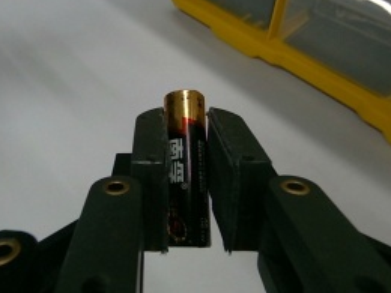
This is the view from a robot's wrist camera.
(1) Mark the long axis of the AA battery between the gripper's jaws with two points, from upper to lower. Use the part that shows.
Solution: (183,90) and (193,247)
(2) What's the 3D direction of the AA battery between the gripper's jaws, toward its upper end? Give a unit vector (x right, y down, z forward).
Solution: x=-0.07, y=-0.95, z=0.30
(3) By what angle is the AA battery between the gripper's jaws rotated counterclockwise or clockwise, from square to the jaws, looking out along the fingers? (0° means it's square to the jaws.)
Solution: 2° counterclockwise.
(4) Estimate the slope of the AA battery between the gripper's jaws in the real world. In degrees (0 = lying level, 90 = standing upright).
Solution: 16°.
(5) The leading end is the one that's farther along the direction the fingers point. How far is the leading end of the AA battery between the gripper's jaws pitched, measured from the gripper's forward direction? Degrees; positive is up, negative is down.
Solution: 49
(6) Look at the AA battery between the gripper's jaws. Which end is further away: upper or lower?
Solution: Upper.
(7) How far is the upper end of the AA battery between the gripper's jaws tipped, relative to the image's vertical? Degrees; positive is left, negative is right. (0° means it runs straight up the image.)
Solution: 4
